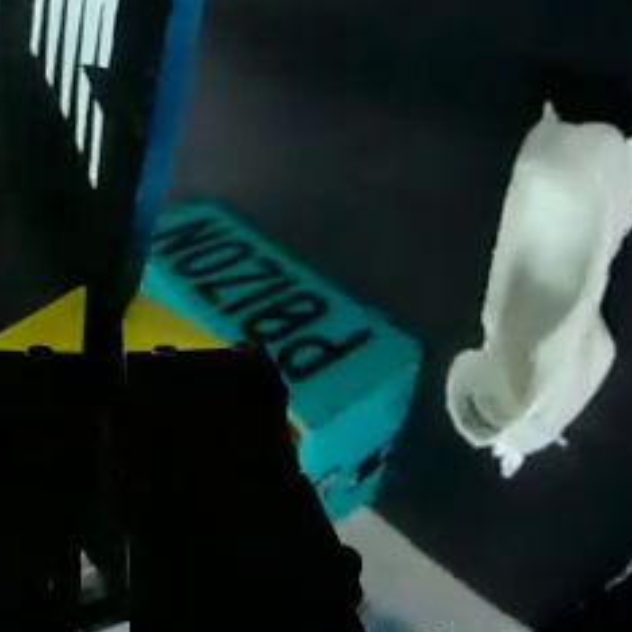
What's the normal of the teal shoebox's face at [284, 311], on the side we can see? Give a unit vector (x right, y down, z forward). [0.07, -0.75, -0.66]
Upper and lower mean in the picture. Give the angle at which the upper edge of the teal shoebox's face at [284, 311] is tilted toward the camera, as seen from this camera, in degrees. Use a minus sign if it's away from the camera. -49
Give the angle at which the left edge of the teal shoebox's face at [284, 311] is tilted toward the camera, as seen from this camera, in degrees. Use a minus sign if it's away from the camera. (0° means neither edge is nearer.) 4
